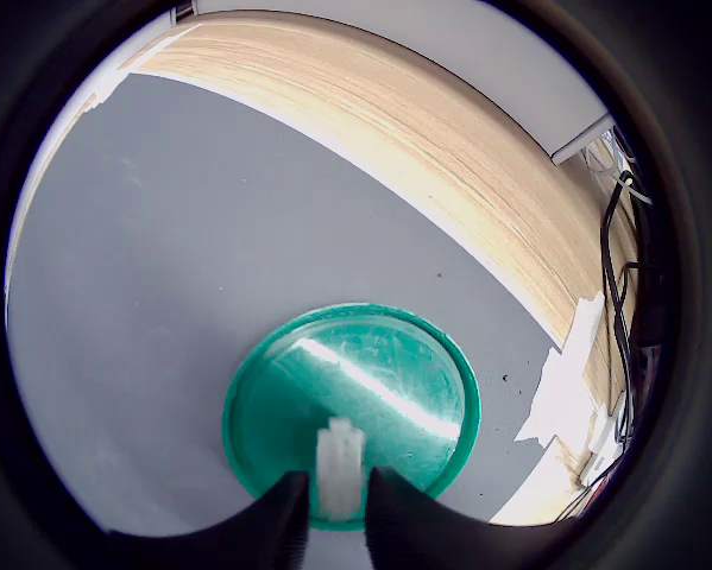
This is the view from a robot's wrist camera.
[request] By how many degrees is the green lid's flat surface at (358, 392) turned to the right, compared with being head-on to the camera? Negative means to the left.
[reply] 8
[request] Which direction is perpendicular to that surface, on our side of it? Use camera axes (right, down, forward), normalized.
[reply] [0.13, -0.11, -0.99]
